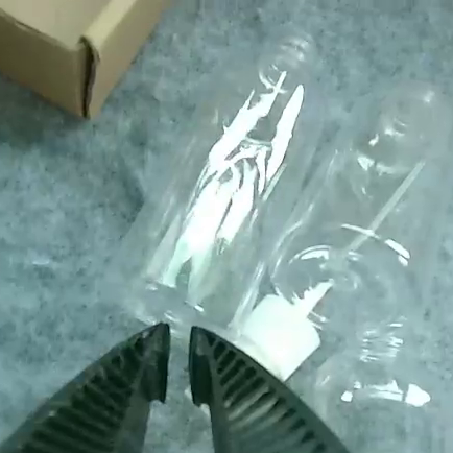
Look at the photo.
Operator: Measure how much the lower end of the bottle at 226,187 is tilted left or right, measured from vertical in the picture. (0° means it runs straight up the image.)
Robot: Left by 26°.
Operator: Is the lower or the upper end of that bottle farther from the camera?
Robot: Upper.
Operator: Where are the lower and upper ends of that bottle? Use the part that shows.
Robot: 158,327 and 302,32
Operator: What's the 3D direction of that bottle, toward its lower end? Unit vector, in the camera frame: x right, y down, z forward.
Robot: (-0.38, 0.81, -0.44)
